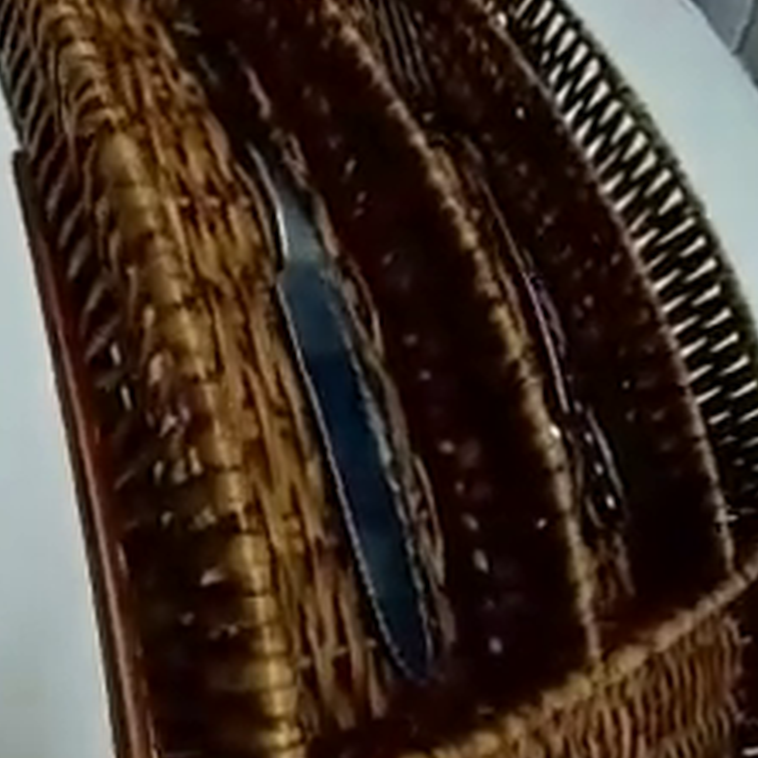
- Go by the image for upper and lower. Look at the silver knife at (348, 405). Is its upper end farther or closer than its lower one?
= farther
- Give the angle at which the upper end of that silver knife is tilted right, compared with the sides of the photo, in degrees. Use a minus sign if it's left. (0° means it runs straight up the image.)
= -16
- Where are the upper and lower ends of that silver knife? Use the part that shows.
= (250, 137) and (404, 685)
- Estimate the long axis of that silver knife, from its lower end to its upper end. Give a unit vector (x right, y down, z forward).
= x=-0.29, y=-0.92, z=0.27
